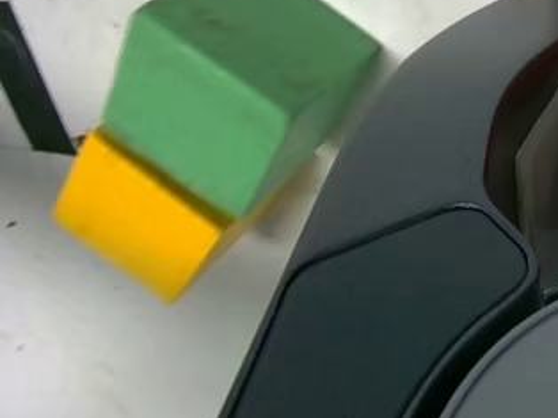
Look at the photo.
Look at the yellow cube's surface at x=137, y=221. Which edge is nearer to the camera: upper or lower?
upper
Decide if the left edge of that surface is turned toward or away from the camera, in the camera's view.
away
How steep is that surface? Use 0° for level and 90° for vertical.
1 degree
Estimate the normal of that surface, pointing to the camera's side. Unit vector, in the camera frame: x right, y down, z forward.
(-0.51, 0.59, -0.62)
